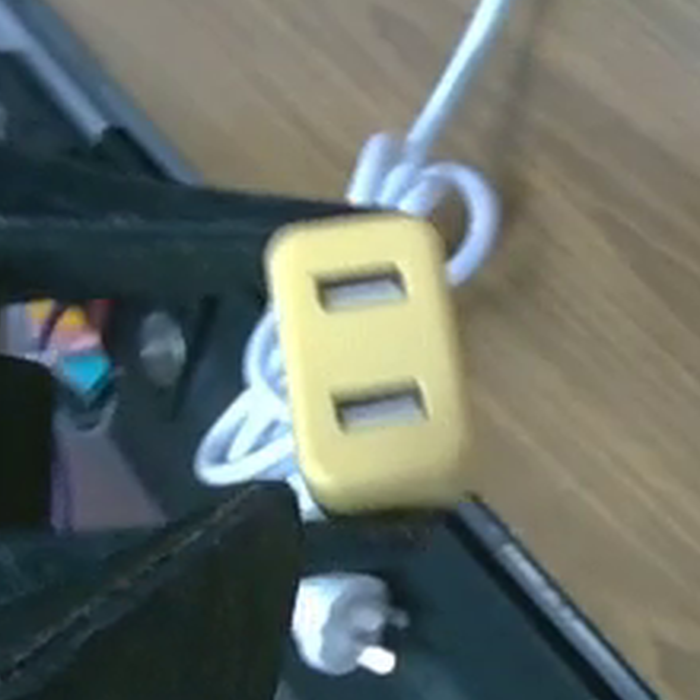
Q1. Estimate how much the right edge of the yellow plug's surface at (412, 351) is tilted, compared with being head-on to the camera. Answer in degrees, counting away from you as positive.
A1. -1

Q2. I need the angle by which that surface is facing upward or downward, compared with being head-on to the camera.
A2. up by 12 deg

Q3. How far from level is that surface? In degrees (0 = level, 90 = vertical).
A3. 55 deg

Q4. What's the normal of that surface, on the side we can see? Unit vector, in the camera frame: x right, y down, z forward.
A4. [-0.06, -0.20, -0.98]

